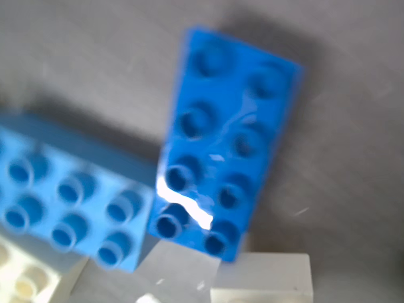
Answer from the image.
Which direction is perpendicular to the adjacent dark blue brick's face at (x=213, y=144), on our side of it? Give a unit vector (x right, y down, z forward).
[-0.31, 0.23, -0.92]
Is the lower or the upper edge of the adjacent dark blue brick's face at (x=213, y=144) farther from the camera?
lower
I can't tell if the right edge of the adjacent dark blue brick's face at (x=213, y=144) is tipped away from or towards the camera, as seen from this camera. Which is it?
towards
